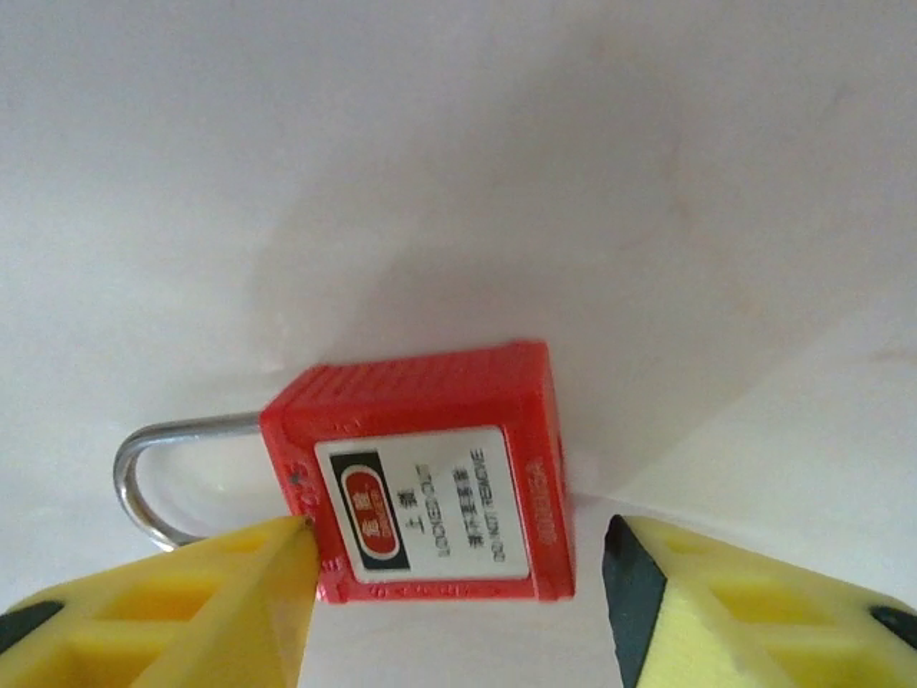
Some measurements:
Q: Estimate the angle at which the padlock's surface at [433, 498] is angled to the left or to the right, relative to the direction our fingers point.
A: 6° left
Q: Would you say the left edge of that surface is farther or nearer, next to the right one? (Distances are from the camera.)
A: Farther
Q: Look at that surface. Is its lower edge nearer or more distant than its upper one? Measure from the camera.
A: More distant
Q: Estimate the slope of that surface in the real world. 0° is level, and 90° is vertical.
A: 4°
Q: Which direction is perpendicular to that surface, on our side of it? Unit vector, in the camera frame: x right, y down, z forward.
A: x=-0.12, y=0.38, z=-0.92
